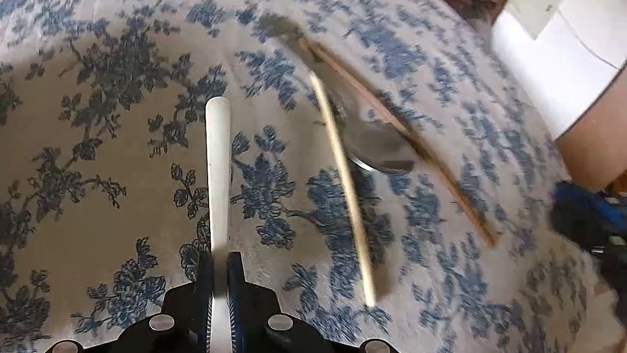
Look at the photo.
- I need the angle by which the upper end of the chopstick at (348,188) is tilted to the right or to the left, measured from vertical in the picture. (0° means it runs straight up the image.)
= to the left by 14°
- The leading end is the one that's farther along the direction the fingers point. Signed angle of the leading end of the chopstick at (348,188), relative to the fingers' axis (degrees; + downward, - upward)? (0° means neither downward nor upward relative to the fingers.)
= -47
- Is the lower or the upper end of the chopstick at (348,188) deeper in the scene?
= the upper end
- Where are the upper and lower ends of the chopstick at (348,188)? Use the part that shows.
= (312,71) and (372,307)
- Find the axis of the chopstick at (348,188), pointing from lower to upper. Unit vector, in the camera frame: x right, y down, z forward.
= (-0.20, -0.88, 0.44)
